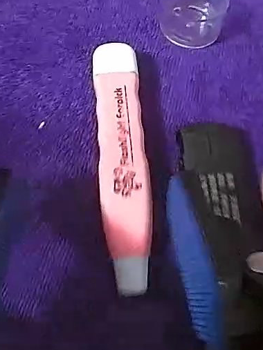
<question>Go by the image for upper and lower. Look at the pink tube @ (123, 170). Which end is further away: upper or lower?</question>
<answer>upper</answer>
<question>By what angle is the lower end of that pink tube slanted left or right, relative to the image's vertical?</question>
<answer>5 degrees right</answer>
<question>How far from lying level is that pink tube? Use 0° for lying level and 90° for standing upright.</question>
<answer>1 degree</answer>
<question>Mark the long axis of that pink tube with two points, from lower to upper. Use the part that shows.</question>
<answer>(134, 296) and (111, 43)</answer>
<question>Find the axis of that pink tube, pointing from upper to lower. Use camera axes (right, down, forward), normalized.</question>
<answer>[0.10, 0.95, -0.30]</answer>
